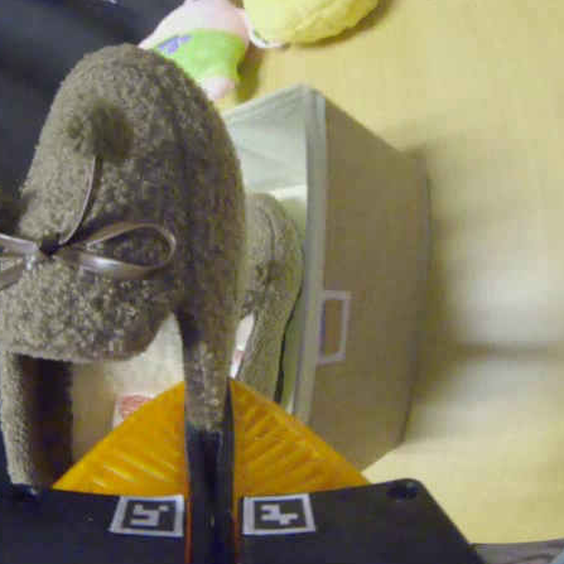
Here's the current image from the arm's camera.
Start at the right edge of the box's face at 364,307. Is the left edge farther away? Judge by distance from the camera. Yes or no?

No

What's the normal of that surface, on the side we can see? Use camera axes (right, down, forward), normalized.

(0.81, 0.03, -0.58)

